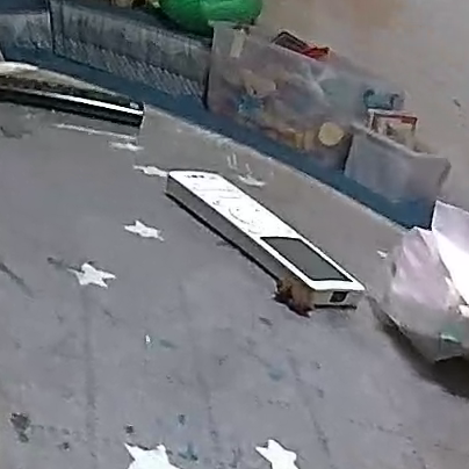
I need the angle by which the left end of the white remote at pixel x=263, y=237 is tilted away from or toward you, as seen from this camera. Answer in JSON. {"direction": "away", "degrees": 45}
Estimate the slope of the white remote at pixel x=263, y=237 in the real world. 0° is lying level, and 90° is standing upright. 0 degrees.
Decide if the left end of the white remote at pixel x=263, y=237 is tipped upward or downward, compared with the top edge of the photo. Up.
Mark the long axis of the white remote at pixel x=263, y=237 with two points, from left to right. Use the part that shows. x=174, y=168 and x=349, y=311
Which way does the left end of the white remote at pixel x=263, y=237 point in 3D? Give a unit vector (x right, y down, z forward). x=-0.54, y=-0.45, z=0.71
